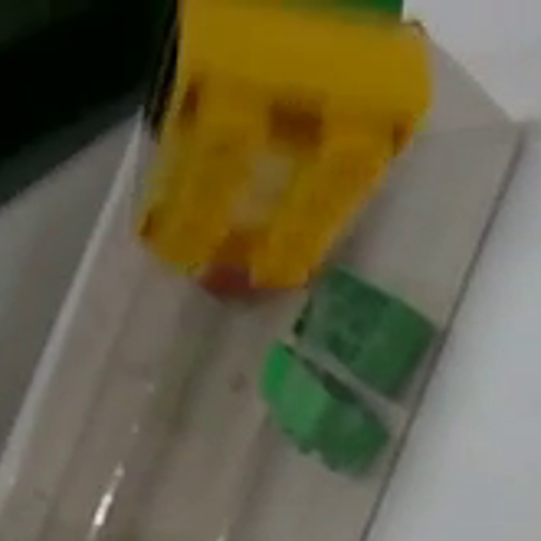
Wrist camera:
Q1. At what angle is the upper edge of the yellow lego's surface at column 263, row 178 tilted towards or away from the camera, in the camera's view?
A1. 55° towards

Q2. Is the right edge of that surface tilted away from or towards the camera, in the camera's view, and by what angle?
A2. 0°

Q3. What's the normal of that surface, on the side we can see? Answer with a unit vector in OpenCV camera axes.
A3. [0.01, 0.85, -0.53]

